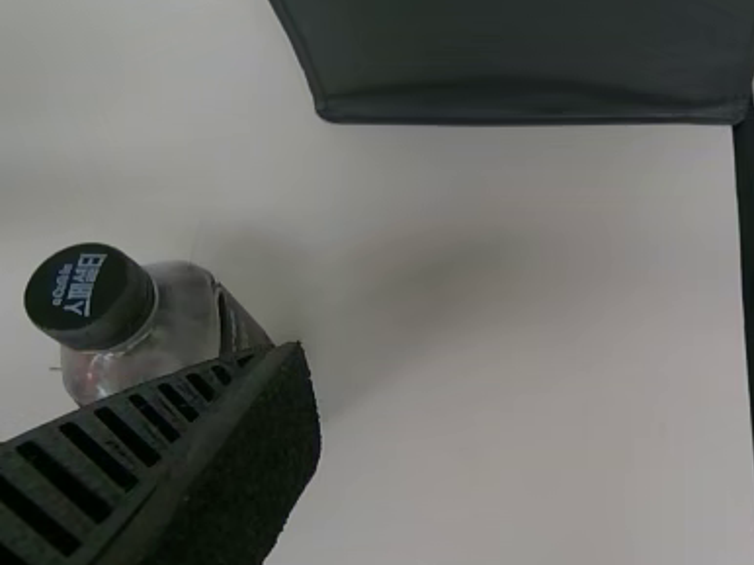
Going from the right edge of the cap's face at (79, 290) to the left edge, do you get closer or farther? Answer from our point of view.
Farther.
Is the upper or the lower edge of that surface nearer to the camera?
The lower edge.
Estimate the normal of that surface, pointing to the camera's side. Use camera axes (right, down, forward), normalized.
[-0.24, -0.45, -0.86]
